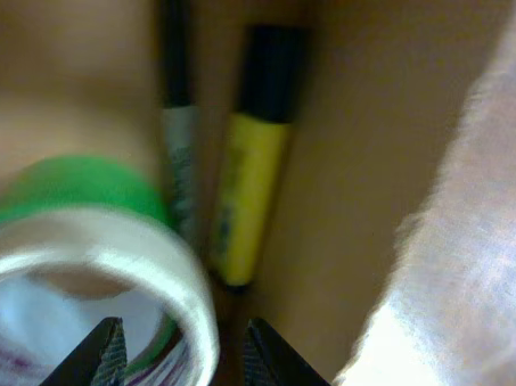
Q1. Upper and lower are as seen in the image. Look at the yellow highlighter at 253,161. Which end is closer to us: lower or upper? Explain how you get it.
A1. Ends: lower 227,285; upper 281,26
Axis, upper to lower (right, down, forward): (-0.19, 0.90, 0.40)
Result: Upper.

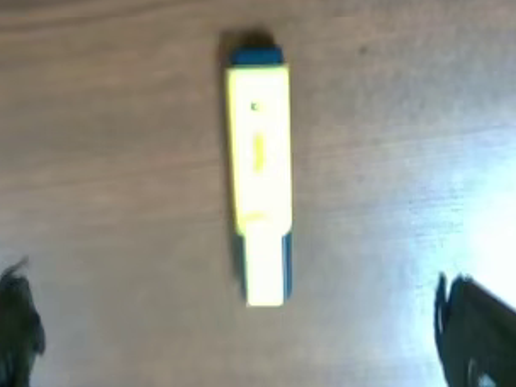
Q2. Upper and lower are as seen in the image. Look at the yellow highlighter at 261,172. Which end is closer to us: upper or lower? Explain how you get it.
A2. Ends: lower 267,306; upper 255,46
Axis, upper to lower (right, down, forward): (0.04, 0.93, 0.37)
Result: Upper.

